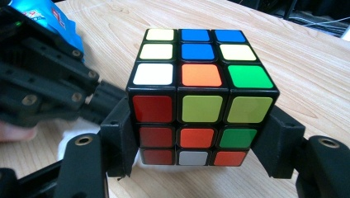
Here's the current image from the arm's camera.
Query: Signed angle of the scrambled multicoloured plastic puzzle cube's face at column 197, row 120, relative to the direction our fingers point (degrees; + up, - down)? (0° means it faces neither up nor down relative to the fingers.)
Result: -22
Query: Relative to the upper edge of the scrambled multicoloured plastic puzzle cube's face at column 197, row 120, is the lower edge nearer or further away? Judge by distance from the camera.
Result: further away
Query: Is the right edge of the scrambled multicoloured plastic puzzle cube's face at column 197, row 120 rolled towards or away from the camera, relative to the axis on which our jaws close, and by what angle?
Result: 0 degrees
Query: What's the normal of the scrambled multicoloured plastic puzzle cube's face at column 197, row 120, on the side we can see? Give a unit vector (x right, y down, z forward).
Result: (0.00, 0.64, -0.76)
